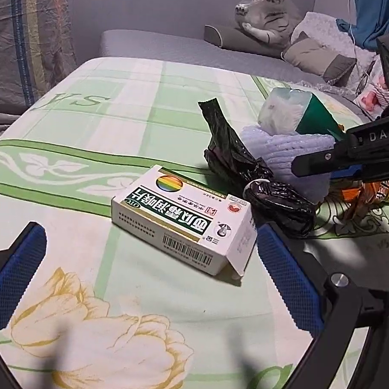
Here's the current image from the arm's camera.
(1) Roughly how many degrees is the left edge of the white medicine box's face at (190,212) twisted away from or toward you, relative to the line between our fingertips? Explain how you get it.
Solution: Normal (right, down, forward): (0.18, -0.76, -0.63)
Line between the fingertips: (0.99, -0.01, 0.17)
Result: 4 deg toward
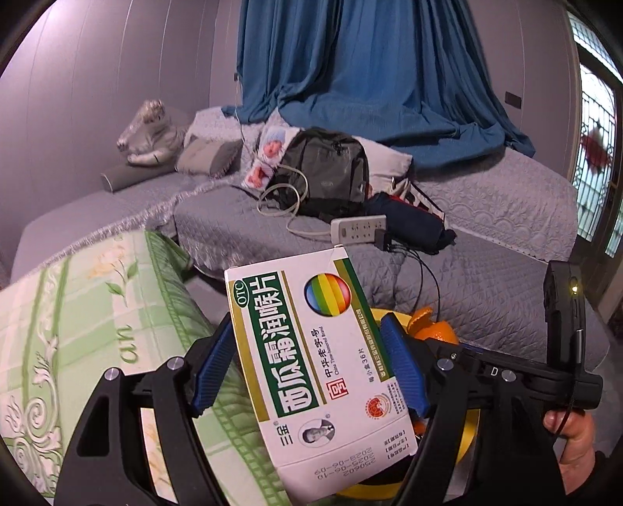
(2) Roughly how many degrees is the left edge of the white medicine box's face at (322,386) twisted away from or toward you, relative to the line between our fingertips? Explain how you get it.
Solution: Normal (right, down, forward): (0.19, -0.51, -0.84)
Line between the fingertips: (1.00, 0.01, 0.01)
Result: 10 deg toward
